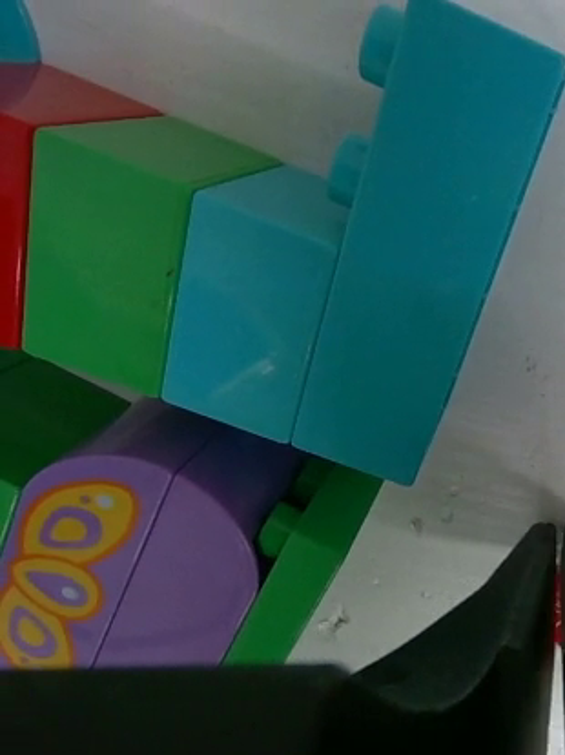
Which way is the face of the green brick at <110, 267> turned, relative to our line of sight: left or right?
left

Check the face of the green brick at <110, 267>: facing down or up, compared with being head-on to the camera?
down

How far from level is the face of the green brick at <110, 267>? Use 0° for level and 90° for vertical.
1°

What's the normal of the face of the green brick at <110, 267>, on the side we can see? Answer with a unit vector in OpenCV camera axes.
(-0.35, 0.37, -0.86)

